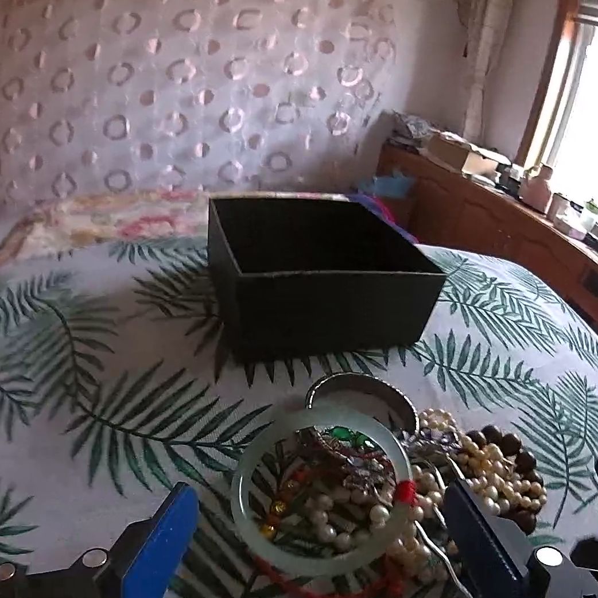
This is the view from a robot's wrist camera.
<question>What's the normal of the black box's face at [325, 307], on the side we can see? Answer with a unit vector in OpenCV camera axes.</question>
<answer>x=0.28, y=0.55, z=-0.79</answer>
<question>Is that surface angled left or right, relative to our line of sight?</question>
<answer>Right.</answer>
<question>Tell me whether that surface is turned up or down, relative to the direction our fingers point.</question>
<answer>Down.</answer>
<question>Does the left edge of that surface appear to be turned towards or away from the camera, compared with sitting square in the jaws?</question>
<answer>Towards.</answer>
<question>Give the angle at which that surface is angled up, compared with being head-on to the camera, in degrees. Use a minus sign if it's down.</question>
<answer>-37</answer>
